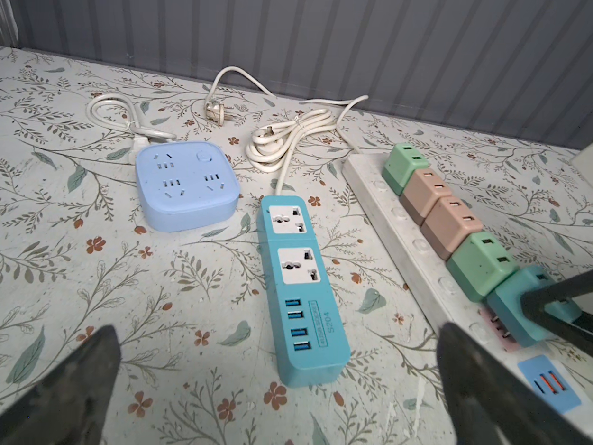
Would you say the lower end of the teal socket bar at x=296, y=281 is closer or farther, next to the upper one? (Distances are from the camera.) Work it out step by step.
Ends: lower x=316, y=386; upper x=278, y=193
Axis, upper to lower (right, down, forward): x=0.19, y=0.76, z=-0.62
Result: Closer.
